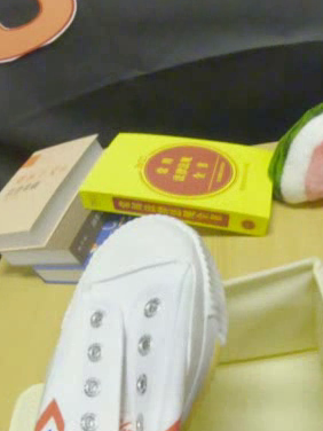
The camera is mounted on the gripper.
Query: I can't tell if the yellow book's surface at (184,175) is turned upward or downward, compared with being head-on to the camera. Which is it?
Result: Up
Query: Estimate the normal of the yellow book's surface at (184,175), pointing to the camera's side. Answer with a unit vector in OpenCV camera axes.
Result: (-0.03, -0.69, -0.73)
